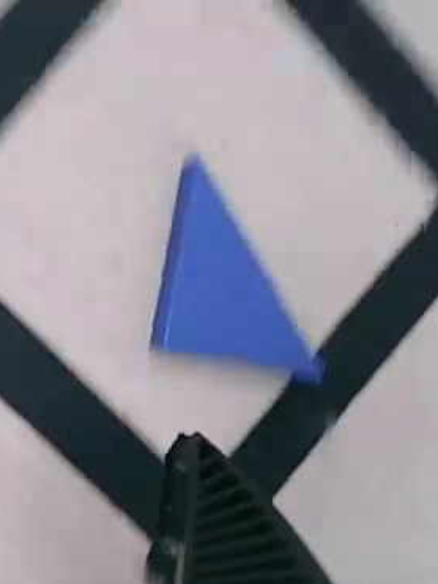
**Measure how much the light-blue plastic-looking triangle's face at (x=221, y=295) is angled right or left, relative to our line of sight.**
25 degrees right

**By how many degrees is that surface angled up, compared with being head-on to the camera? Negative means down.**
1

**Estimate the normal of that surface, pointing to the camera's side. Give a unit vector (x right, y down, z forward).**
(0.42, -0.01, -0.91)

